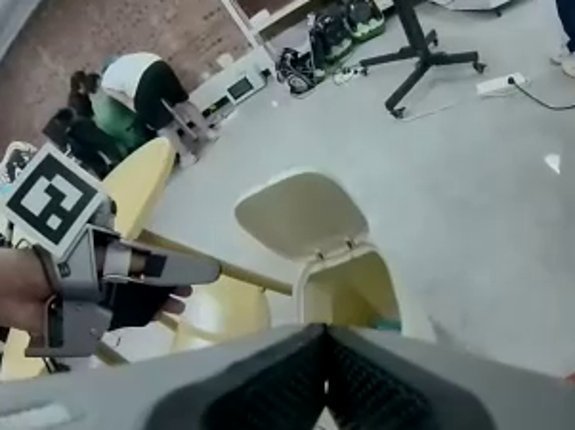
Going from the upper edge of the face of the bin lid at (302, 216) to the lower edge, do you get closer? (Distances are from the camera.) No
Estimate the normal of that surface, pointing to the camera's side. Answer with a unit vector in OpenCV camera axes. [0.05, 0.80, -0.60]
